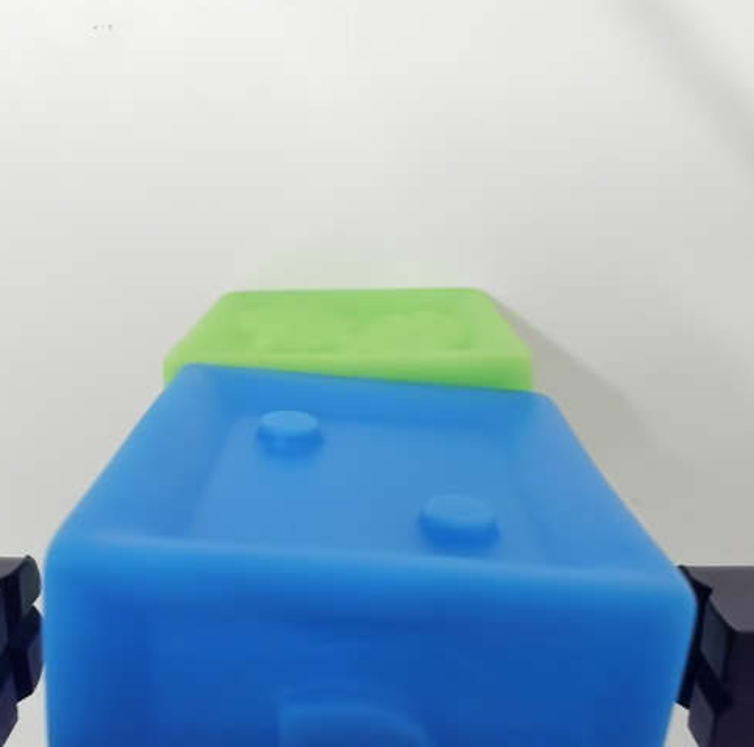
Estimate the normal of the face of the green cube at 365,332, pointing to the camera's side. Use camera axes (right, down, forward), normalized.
x=0.00, y=-0.96, z=-0.28
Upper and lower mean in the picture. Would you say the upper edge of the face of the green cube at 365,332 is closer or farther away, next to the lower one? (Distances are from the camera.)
Farther away
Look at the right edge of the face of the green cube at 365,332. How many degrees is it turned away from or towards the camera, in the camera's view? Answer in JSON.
{"direction": "none", "degrees": 0}
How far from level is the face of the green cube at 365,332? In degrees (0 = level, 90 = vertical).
90°
